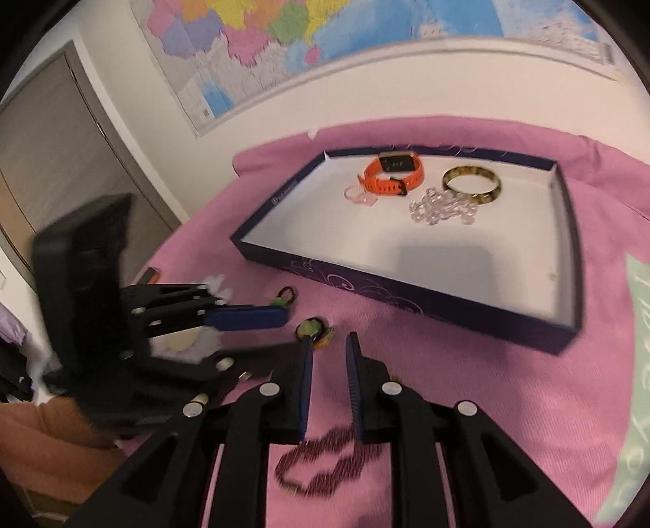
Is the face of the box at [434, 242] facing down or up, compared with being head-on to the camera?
Up
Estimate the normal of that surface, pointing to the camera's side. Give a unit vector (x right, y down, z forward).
x=-0.38, y=-0.64, z=-0.67
